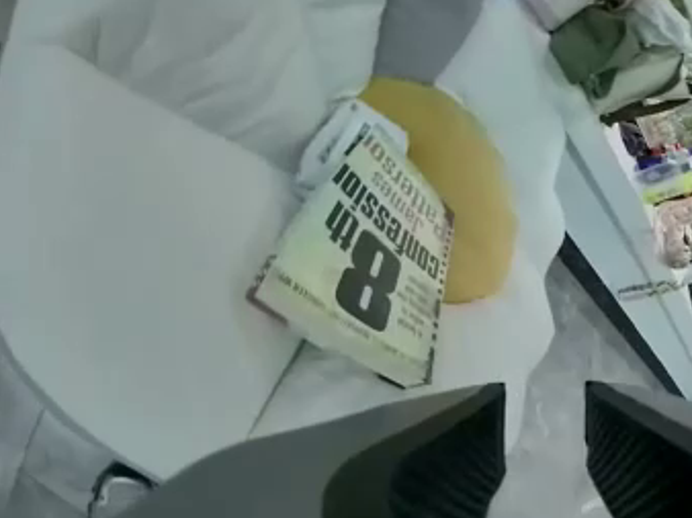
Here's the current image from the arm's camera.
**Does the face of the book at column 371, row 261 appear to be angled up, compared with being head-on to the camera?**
Yes.

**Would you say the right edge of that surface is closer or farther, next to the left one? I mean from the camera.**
Farther.

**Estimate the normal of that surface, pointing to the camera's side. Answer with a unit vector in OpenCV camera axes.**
x=0.61, y=-0.32, z=-0.72

